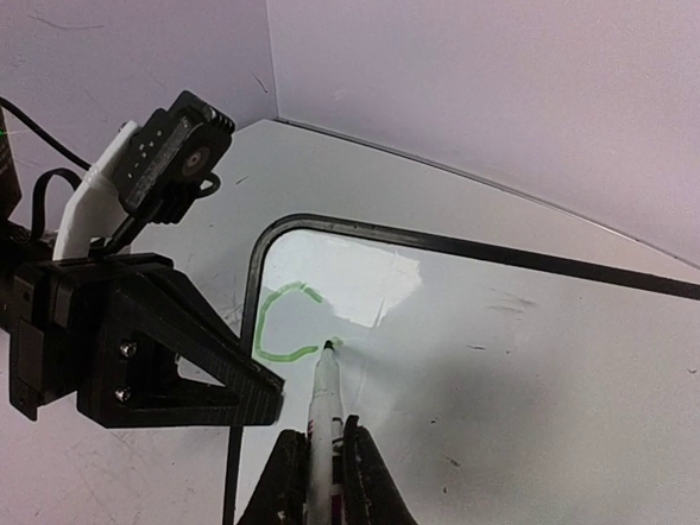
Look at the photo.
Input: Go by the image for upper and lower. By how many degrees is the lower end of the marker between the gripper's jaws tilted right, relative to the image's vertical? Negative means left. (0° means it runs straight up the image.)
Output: -1
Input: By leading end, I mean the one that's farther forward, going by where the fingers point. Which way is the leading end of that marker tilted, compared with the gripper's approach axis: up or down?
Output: Down.
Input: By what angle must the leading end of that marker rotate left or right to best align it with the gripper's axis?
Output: Turn it left by 1°.
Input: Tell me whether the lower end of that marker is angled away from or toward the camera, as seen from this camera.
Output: Toward.
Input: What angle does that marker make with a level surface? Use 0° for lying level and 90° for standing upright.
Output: 27°.
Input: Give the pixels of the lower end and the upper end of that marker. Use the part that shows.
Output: 324,524 and 327,341
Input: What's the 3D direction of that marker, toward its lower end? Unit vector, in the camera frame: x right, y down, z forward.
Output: x=0.05, y=0.24, z=-0.97
